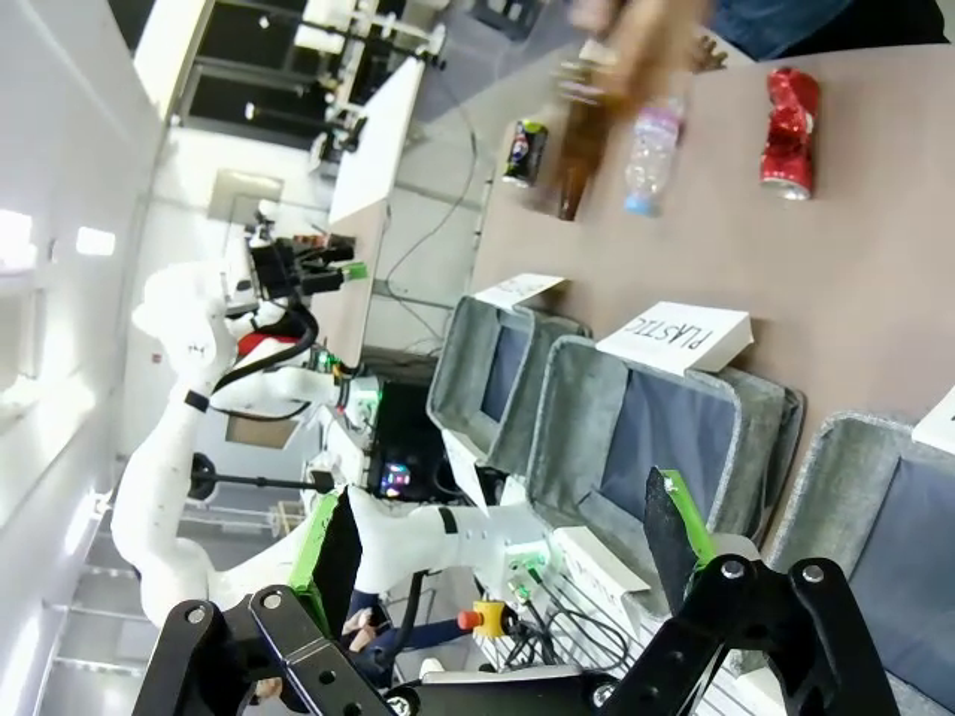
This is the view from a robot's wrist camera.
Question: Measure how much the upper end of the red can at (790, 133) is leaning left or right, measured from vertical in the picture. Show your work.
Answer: Ends: upper (796, 69); lower (782, 197)
Result: Right by 6°

